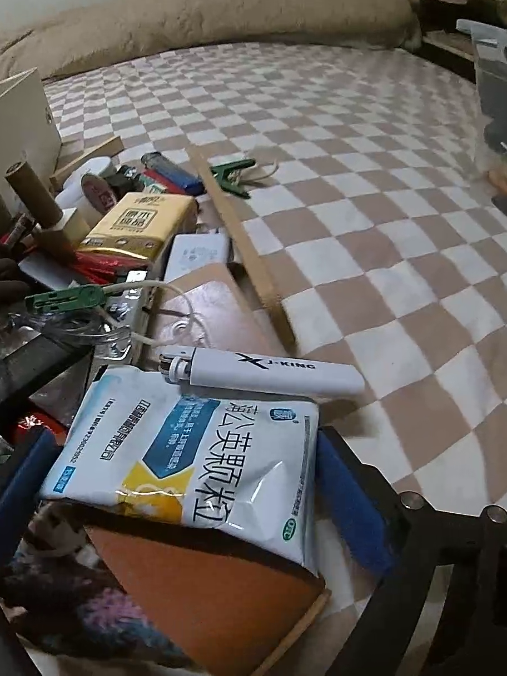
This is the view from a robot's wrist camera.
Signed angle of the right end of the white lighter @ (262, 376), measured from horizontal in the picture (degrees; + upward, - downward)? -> -6
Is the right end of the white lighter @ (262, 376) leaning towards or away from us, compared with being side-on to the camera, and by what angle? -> Away by 15 degrees.
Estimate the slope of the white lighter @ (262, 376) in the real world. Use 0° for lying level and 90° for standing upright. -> 12 degrees.
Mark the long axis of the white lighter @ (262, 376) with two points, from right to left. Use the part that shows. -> (365, 386) and (157, 364)
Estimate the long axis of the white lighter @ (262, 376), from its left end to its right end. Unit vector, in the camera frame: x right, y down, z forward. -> x=0.97, y=0.12, z=0.19
